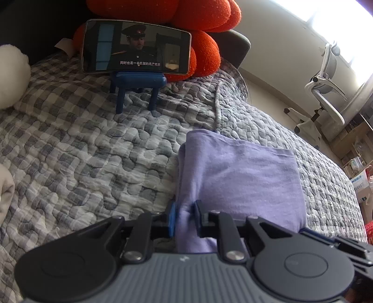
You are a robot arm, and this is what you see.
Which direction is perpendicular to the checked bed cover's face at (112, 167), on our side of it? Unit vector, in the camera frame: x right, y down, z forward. x=0.31, y=-0.60, z=-0.74
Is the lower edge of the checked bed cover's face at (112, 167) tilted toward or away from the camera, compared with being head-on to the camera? Toward
